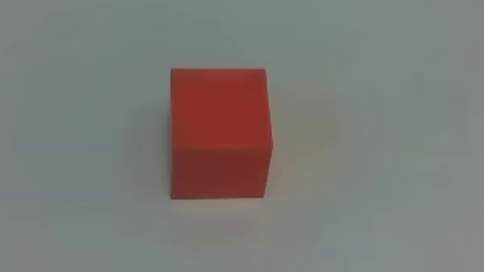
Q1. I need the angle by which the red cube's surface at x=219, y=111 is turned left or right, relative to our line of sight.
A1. right by 2 degrees

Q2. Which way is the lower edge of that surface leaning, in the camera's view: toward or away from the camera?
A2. toward

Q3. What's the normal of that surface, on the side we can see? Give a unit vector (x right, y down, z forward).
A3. x=0.05, y=-0.53, z=-0.84

